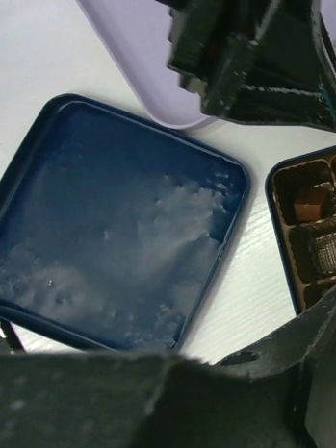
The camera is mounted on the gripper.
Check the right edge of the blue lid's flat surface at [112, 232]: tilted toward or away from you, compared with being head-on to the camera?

Toward me

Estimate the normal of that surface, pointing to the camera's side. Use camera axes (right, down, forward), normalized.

(-0.48, -0.12, -0.87)

